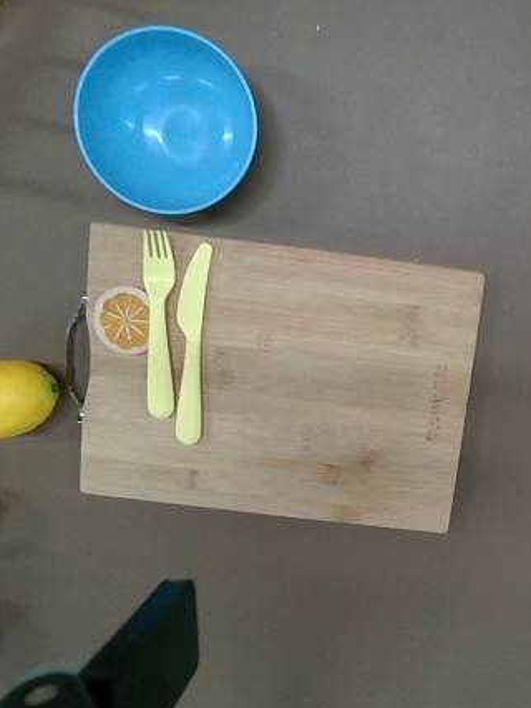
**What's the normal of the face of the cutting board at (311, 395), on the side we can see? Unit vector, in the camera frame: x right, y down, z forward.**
[-0.21, 0.18, -0.96]

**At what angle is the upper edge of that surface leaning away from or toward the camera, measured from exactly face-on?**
14 degrees toward.

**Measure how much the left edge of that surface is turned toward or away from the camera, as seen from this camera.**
8 degrees away.

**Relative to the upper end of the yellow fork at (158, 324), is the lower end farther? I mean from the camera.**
Yes.

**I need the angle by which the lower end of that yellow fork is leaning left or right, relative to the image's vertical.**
0 degrees.

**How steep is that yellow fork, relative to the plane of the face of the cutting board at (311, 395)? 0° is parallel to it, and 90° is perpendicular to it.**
0 degrees.

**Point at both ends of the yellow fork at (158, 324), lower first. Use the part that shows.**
(159, 417) and (158, 231)

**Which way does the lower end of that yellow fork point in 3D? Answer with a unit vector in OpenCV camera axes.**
[-0.02, 0.98, 0.19]

